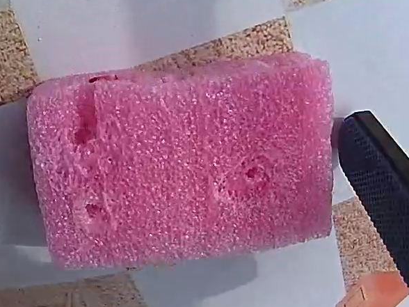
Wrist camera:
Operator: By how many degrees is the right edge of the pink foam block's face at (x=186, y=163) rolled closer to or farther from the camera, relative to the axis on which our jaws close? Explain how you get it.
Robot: Normal (right, down, forward): (0.12, 0.31, -0.94)
Line between the fingertips: (0.99, -0.02, 0.11)
Result: Farther by 1 deg
